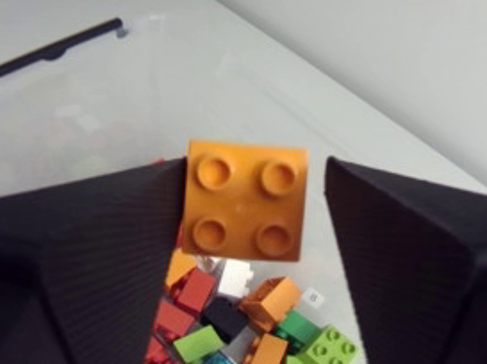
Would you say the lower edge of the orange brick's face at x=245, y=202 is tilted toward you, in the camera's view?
No
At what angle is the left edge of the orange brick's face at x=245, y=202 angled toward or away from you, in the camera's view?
Away from me by 2°
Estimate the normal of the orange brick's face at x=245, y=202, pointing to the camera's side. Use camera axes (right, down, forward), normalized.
x=-0.04, y=0.15, z=-0.99
